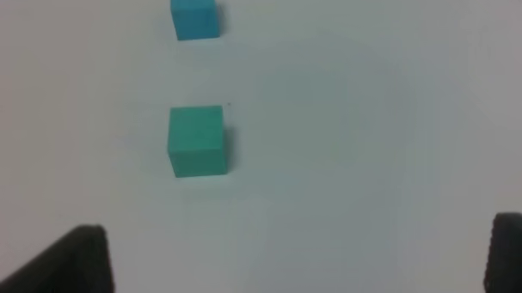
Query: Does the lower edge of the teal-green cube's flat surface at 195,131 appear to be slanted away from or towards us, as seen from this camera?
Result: Towards.
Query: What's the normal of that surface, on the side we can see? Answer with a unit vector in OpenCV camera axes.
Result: x=-0.02, y=-0.54, z=-0.84
